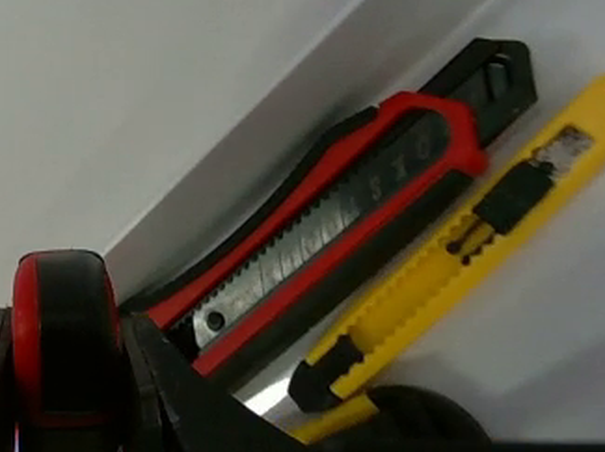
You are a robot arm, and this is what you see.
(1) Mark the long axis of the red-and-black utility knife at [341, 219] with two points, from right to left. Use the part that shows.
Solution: [529, 49] and [178, 366]
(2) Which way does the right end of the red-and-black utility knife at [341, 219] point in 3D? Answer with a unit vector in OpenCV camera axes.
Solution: (0.68, -0.66, -0.30)
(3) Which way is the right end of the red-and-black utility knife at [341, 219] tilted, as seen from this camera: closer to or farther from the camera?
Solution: closer
